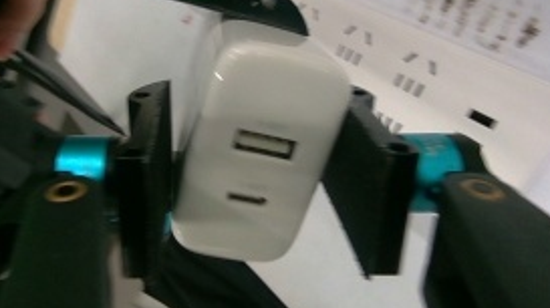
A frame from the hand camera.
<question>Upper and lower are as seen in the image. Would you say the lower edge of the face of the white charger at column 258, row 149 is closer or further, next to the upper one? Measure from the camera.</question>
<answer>Further</answer>
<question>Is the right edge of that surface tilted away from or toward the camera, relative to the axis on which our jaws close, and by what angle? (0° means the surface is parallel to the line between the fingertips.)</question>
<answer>Away by 2 degrees</answer>
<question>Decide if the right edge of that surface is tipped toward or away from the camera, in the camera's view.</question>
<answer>Away</answer>
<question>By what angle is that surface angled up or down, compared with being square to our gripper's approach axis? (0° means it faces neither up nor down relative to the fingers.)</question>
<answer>0 degrees</answer>
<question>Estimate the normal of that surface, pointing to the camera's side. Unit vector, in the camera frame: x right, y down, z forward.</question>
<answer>x=0.19, y=0.44, z=-0.87</answer>
